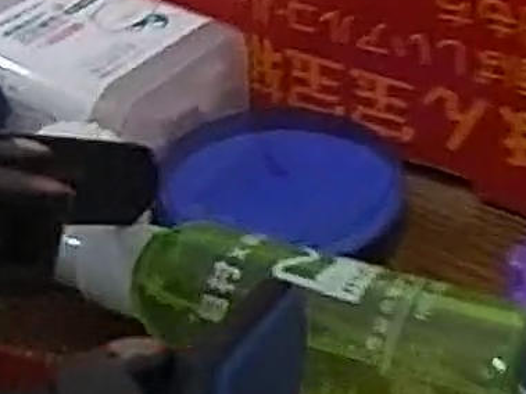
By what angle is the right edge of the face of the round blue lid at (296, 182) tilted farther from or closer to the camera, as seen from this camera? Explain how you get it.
Normal (right, down, forward): [-0.03, -0.80, -0.60]
Result: 2 degrees closer
